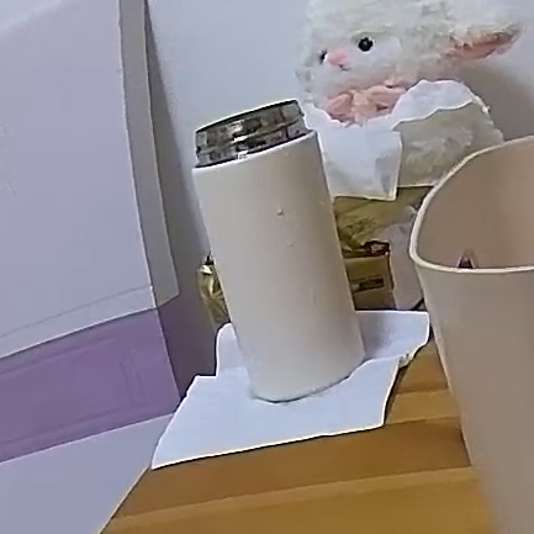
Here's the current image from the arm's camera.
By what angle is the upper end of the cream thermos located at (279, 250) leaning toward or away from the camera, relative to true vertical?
0 deg.
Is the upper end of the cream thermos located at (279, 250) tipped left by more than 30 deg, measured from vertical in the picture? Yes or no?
No.
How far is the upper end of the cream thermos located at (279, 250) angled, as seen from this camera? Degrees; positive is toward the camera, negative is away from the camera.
13
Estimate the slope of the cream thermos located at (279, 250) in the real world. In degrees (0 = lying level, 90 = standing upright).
89 deg.
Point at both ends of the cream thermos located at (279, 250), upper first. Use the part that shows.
(248, 109) and (316, 392)
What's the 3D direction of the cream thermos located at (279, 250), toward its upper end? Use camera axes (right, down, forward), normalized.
(-0.28, -0.93, -0.23)
